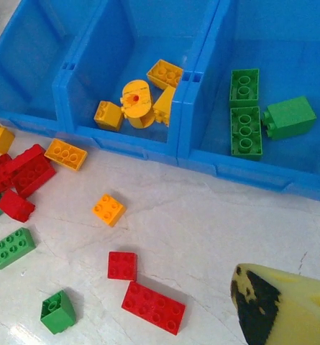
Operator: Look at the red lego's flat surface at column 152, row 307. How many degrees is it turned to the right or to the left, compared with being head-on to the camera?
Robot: left by 9°
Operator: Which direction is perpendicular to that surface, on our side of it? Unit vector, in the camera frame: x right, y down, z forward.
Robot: (-0.13, -0.40, -0.91)
